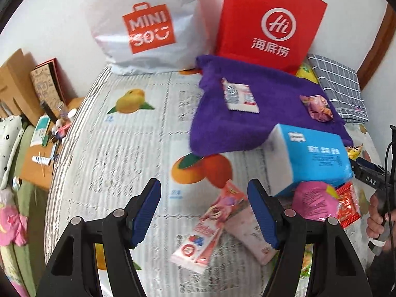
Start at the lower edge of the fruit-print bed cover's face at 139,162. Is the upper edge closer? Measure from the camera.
No
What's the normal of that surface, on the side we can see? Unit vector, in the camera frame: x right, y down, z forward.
(0.10, -0.51, -0.85)
